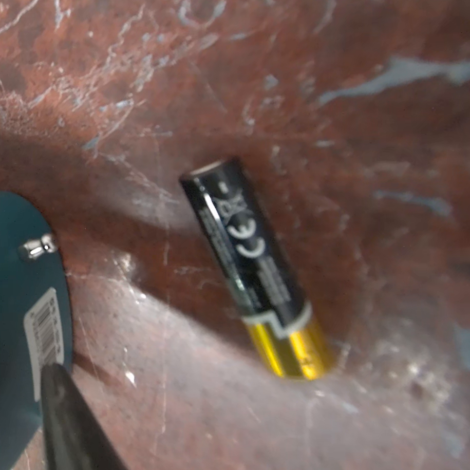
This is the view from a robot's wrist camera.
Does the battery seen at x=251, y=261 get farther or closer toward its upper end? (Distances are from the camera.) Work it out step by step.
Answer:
Ends: upper x=207, y=165; lower x=306, y=379
Axis, lower to upper (right, down, forward): [-0.34, -0.89, -0.31]
Result: closer
